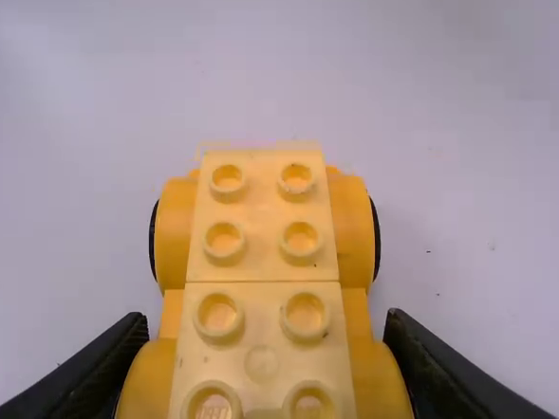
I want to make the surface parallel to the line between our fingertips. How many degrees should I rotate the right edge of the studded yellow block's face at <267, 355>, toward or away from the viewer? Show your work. Normal (right, down, forward): (0.00, -0.54, -0.84)
Line between the fingertips: (1.00, -0.01, 0.04)
Result: turn it 1 degree away from the viewer
